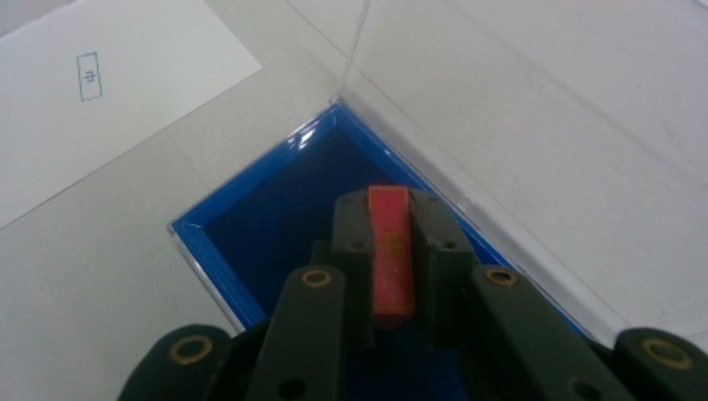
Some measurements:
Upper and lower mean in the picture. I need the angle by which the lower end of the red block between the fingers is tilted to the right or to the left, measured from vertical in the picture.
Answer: To the right by 2°.
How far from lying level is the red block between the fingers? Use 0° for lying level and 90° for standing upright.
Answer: 9°.
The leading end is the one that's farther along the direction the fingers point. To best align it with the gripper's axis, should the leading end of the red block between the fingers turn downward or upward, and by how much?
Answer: Turn it downward by 42°.
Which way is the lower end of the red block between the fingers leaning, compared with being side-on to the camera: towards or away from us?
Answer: Towards us.
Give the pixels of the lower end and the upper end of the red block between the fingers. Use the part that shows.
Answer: x=394, y=328 and x=388, y=185
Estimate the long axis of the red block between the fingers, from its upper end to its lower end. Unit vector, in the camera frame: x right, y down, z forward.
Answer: [-0.01, 0.87, -0.50]
